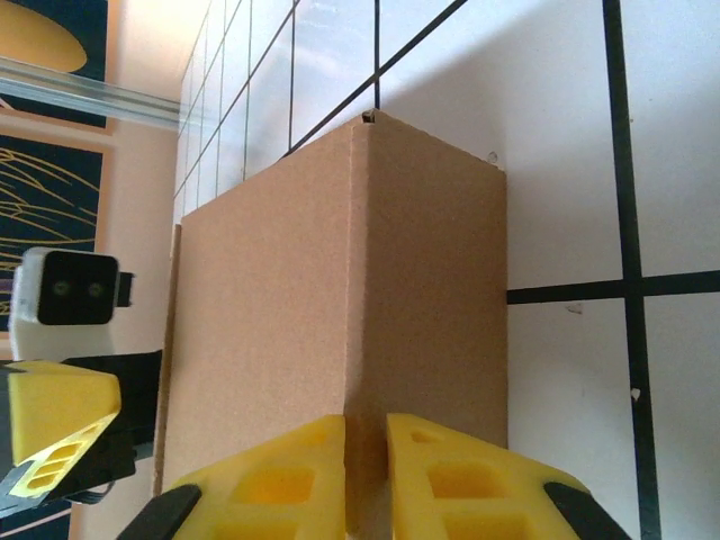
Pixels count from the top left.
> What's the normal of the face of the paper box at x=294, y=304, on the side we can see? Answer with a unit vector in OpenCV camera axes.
(-0.80, -0.09, -0.59)
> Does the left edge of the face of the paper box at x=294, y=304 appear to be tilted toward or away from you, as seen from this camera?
away from me
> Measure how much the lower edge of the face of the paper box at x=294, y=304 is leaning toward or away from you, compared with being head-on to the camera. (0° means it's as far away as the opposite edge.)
5° toward me
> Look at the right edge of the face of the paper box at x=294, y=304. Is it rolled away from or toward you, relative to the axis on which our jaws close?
toward me
